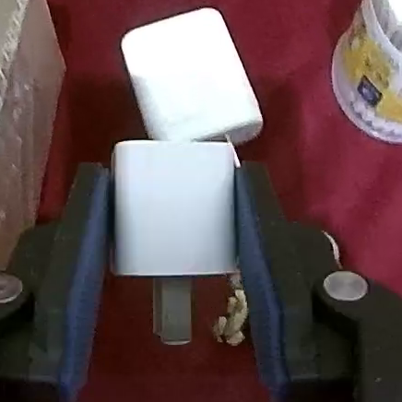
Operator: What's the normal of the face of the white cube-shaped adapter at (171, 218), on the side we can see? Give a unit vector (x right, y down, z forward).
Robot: [0.08, 0.05, -1.00]
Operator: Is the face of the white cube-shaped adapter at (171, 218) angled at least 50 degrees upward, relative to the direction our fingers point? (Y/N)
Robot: N
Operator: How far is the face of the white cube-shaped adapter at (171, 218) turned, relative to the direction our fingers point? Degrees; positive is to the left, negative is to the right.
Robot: -2
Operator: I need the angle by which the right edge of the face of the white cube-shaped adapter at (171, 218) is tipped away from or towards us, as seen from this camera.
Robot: Away by 2 degrees.
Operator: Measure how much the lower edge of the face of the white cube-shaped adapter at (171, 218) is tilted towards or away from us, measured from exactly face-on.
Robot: Away by 5 degrees.
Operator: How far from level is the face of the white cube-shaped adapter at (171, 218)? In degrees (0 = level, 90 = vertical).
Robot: 17 degrees.
